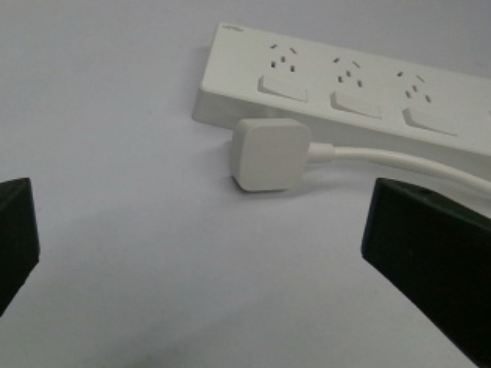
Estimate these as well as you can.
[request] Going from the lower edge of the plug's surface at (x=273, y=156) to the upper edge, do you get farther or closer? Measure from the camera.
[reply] closer
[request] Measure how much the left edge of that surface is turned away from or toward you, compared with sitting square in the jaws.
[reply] 8 deg toward
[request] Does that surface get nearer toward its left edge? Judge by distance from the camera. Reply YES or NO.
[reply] YES
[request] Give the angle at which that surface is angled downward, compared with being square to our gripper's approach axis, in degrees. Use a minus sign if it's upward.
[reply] 9
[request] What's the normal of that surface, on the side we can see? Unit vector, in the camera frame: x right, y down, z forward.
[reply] [0.30, 0.44, -0.85]
